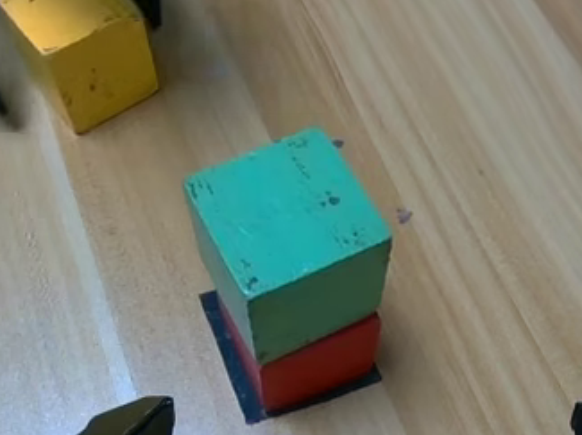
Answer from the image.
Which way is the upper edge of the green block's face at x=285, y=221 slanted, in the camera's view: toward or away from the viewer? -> away from the viewer
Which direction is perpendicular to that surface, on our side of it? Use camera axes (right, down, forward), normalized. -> x=-0.03, y=-0.61, z=-0.80
